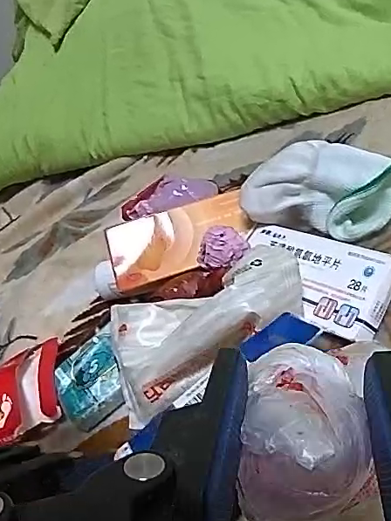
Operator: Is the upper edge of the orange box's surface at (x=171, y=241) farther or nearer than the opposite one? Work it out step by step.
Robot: Normal (right, down, forward): [-0.21, -0.32, -0.92]
Result: farther
